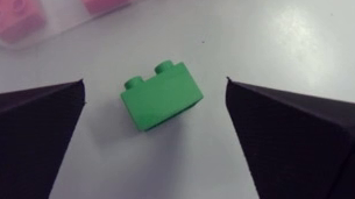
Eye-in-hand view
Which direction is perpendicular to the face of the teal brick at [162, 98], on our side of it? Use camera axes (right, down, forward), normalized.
(0.07, -0.13, -0.99)
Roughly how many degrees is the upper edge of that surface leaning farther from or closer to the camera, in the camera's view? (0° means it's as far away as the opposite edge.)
farther from the camera by 8°
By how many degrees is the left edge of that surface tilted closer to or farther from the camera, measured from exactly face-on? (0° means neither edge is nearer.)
closer to the camera by 1°
